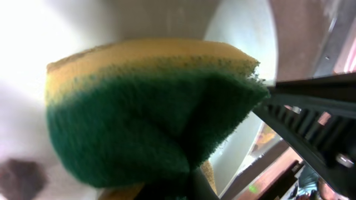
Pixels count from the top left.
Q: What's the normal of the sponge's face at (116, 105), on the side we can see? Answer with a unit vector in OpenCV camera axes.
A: x=0.09, y=0.29, z=-0.95
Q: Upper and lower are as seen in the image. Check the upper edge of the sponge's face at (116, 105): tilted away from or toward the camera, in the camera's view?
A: Toward
